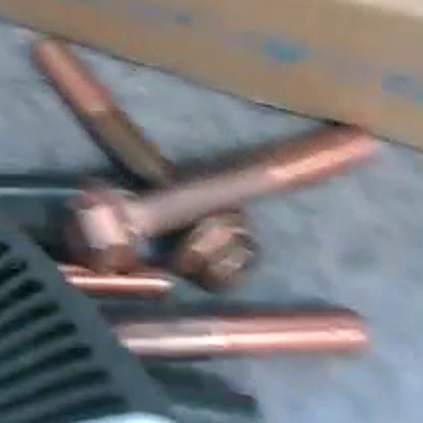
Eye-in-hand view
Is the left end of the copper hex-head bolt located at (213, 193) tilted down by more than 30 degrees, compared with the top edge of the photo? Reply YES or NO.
NO

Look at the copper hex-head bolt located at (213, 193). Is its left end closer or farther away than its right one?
Closer.

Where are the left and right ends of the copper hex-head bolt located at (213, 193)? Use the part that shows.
(67, 243) and (373, 137)

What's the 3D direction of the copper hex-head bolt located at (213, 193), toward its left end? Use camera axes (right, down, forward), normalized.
(-0.76, 0.31, -0.56)

